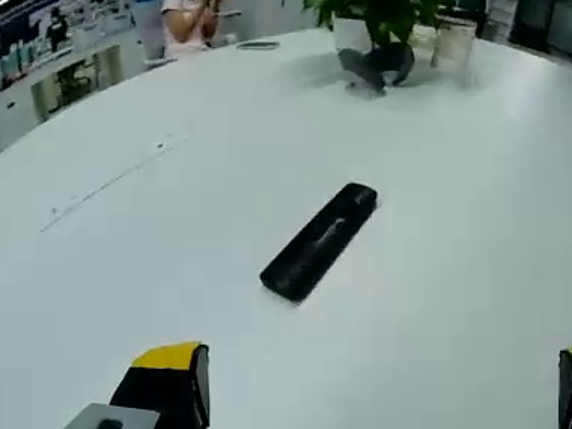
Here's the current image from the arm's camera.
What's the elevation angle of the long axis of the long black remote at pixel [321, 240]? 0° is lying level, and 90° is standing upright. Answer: 1 degree
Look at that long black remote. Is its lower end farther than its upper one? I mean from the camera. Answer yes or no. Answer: no
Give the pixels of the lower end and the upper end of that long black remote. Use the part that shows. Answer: [275, 294] and [369, 185]
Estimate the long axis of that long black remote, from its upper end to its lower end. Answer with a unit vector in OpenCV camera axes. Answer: [-0.62, 0.58, -0.53]
